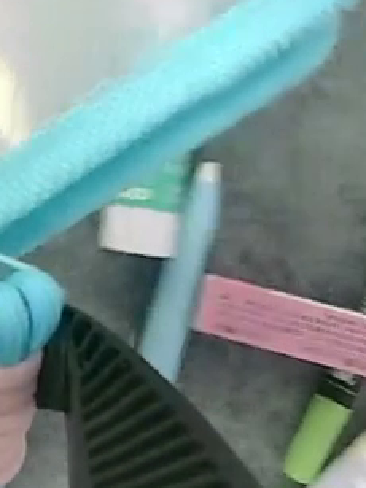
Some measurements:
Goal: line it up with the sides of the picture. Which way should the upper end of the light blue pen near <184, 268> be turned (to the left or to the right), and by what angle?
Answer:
turn it left by 16°
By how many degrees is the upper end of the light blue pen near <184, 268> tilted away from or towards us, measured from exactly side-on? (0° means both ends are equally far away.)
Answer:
0°
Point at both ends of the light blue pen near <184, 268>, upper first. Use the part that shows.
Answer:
<214, 162> and <154, 375>
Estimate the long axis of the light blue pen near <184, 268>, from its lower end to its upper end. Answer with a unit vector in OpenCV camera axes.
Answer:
[0.27, -0.96, 0.04]
